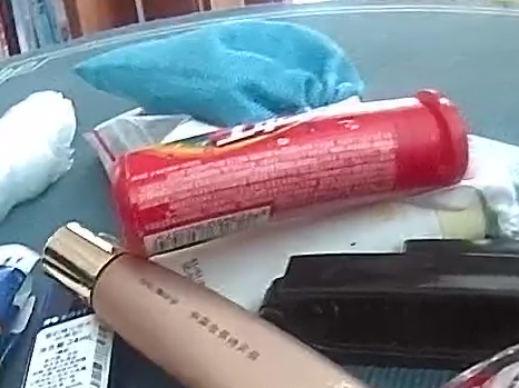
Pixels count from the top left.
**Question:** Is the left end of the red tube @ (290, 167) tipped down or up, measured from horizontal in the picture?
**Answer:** down

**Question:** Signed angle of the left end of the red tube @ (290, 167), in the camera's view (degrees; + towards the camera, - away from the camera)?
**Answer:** 12

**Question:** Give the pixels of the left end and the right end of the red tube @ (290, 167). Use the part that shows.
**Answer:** (117, 214) and (468, 138)

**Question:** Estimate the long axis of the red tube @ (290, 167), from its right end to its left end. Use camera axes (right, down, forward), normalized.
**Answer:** [-0.97, 0.22, -0.14]

